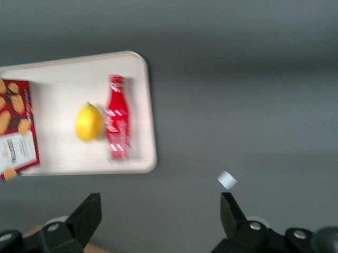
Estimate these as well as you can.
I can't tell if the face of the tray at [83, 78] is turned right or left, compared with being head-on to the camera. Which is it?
Left.
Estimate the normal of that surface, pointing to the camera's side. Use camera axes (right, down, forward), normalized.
(-0.12, 0.15, -0.98)
